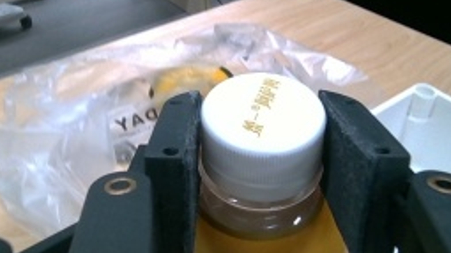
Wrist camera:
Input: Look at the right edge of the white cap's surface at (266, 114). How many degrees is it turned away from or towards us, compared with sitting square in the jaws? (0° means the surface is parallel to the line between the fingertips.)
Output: 1° away from us.
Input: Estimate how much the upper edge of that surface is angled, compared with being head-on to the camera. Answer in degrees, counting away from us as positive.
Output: 50
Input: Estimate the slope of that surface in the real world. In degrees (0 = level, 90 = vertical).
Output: 1°.
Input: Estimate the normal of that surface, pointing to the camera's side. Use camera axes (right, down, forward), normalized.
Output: (0.03, -0.74, -0.68)
